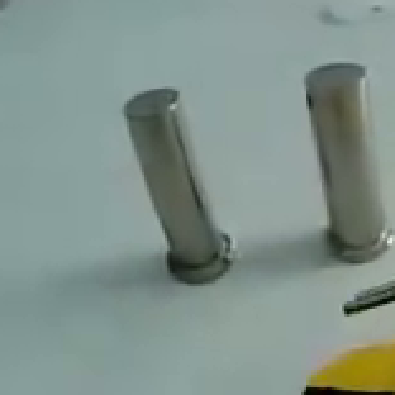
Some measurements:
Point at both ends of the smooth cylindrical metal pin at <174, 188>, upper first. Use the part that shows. <144, 92> and <211, 280>
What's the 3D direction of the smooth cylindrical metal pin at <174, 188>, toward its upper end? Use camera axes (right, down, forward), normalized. x=-0.28, y=-0.80, z=-0.54
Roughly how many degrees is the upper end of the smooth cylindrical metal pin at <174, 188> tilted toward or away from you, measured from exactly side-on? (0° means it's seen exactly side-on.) 32 deg toward me
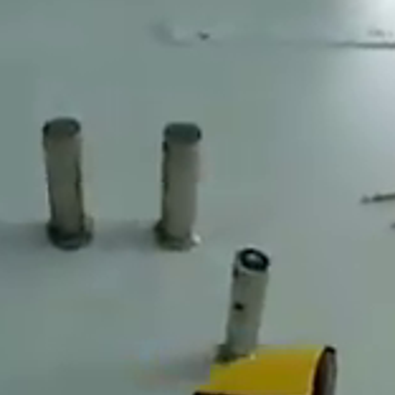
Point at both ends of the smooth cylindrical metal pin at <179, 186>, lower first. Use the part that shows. <176, 248> and <184, 123>
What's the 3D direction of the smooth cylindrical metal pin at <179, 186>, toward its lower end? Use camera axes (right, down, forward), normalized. x=-0.08, y=0.79, z=0.60
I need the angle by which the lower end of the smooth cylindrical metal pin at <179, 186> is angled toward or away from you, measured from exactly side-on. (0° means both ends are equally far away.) 37 deg away from me
